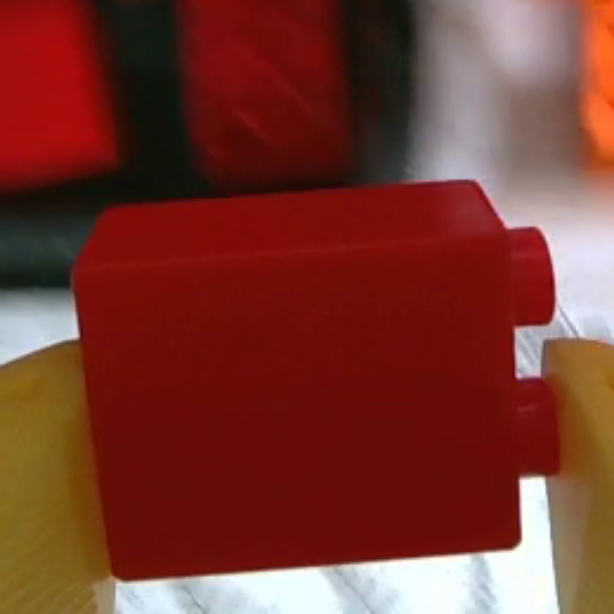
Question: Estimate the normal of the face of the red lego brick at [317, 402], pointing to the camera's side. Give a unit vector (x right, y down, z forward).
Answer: x=0.05, y=0.38, z=-0.92

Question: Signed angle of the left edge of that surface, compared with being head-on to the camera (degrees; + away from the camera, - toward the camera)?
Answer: -4

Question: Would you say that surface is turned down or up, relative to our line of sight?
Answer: Down.

